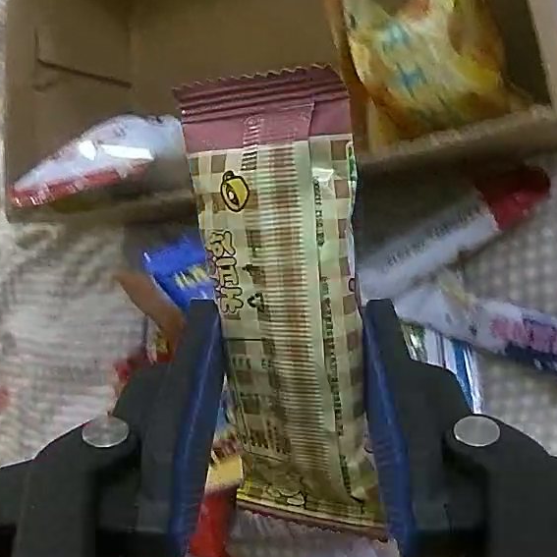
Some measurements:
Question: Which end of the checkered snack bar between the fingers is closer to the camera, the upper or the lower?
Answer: the upper end

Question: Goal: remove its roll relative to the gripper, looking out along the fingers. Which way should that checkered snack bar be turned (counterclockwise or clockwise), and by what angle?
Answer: turn it 5 degrees clockwise

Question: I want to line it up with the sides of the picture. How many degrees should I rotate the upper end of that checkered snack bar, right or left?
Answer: turn it 6 degrees right

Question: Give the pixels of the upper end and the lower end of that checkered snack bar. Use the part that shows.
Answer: (263,71) and (311,538)

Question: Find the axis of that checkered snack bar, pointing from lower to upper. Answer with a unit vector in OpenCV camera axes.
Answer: x=-0.10, y=-0.95, z=-0.30

